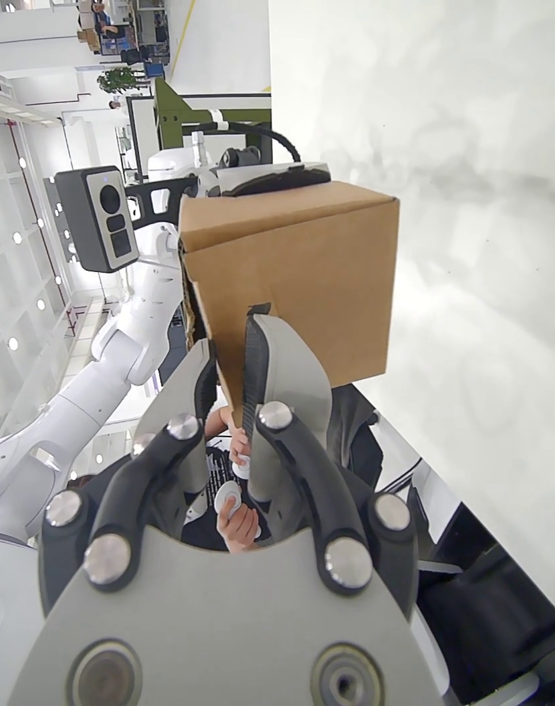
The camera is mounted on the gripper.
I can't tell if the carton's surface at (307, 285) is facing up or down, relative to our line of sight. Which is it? down
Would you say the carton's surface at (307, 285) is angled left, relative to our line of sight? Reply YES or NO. NO
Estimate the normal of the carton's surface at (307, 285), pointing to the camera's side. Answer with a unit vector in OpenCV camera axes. [0.25, 0.49, -0.84]
